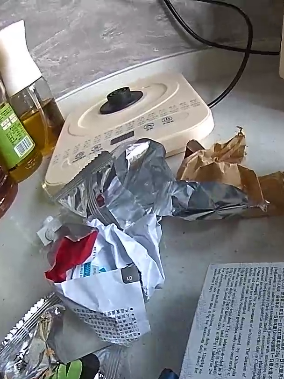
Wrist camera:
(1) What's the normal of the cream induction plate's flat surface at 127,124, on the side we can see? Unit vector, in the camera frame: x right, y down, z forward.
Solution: x=-0.34, y=-0.74, z=-0.58
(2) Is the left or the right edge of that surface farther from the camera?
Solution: Left.
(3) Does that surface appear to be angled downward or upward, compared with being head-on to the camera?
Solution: Up.
